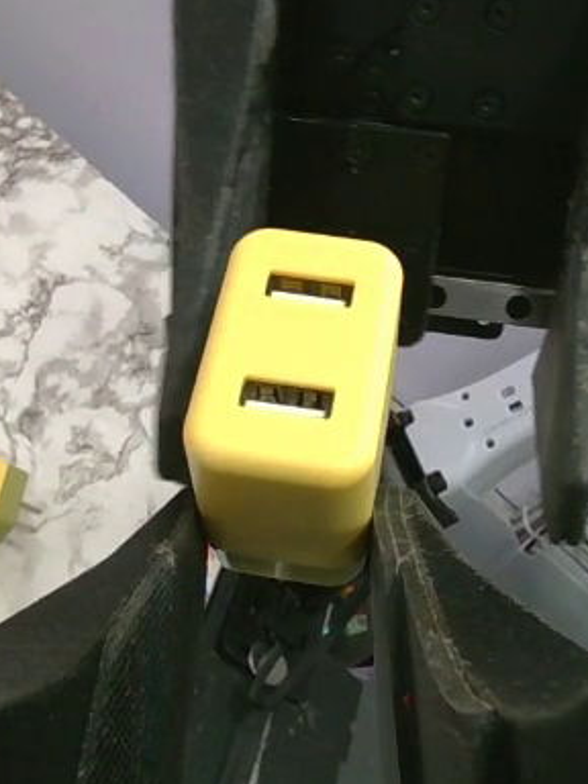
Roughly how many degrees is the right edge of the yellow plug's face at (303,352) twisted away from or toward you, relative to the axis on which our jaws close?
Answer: Away by 3 degrees
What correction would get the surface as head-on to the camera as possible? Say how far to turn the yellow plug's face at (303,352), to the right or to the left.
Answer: Turn it left by 2 degrees
